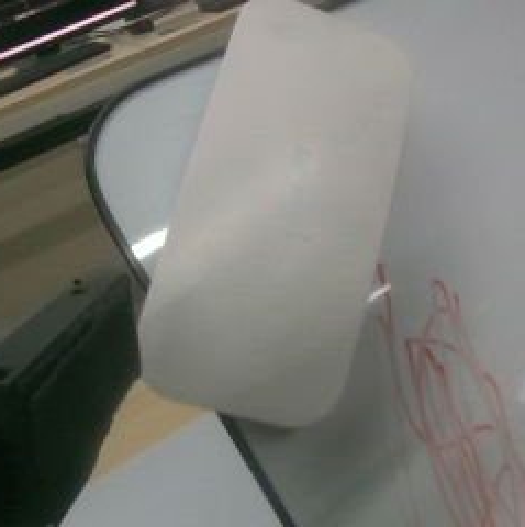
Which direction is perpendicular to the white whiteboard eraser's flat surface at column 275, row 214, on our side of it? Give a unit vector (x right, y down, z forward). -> x=0.05, y=-0.13, z=-0.99
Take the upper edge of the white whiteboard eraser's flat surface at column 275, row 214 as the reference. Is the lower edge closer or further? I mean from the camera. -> closer
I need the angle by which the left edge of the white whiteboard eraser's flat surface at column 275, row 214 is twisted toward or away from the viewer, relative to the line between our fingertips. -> toward the viewer by 7 degrees
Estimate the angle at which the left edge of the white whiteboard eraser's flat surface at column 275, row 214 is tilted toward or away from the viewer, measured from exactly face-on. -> toward the viewer by 4 degrees
